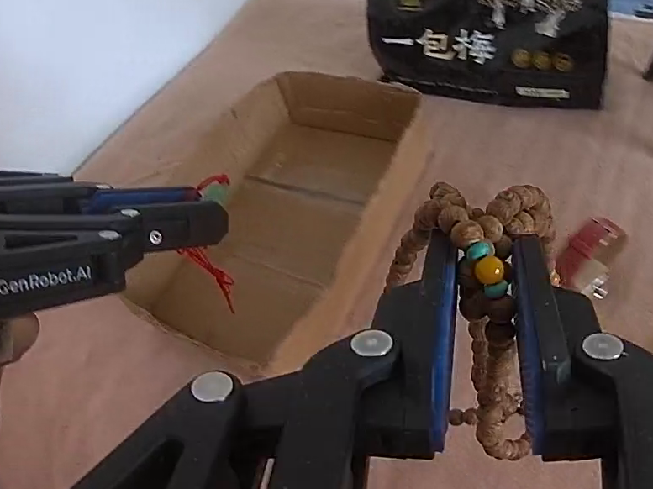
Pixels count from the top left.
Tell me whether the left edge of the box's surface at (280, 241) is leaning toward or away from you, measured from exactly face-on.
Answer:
away
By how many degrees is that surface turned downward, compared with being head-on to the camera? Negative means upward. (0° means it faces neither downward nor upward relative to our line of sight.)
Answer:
-39
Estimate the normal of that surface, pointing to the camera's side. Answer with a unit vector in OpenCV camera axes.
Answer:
[-0.28, -0.58, -0.76]
